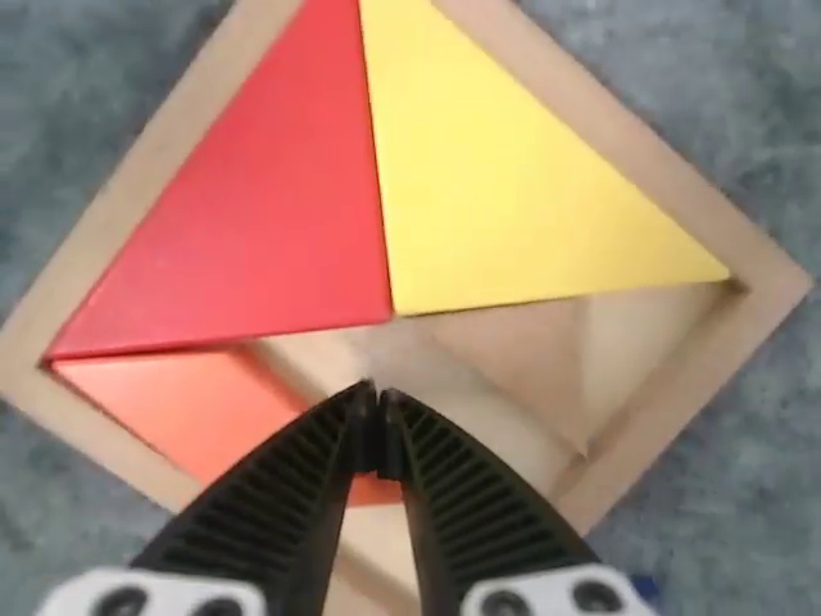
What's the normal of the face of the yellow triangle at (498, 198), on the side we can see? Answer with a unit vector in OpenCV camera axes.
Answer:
x=0.04, y=0.20, z=-0.98
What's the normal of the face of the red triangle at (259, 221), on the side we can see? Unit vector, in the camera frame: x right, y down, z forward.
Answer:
x=0.02, y=0.17, z=-0.98
